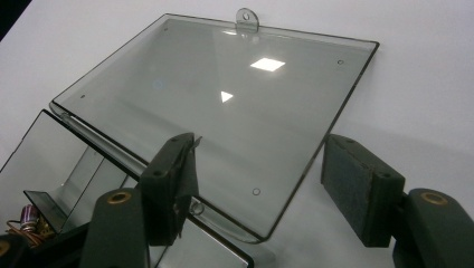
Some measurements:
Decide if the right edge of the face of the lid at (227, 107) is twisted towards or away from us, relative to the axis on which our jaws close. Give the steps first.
Normal (right, down, forward): [-0.37, -0.35, -0.86]
Line between the fingertips: [1.00, 0.01, 0.01]
Result: Towards
